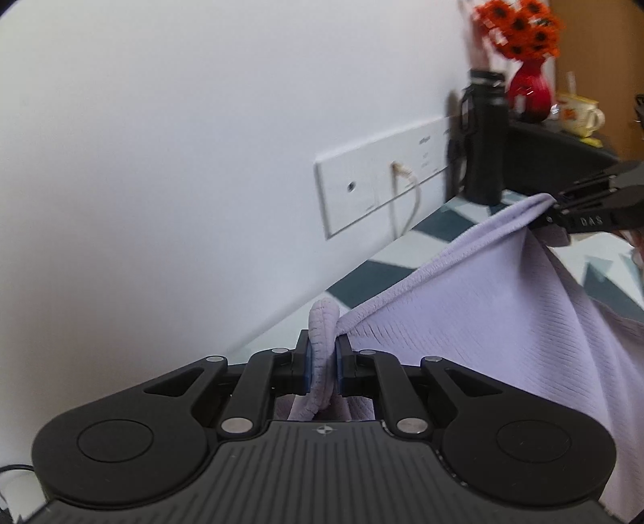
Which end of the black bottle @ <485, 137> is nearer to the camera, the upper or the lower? The upper end
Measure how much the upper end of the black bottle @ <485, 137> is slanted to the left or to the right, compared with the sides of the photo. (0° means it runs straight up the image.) 0°
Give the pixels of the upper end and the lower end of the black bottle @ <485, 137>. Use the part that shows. <482, 70> and <482, 204>
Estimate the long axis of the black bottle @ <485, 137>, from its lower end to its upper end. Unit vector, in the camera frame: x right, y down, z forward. x=-0.17, y=-0.81, z=-0.56
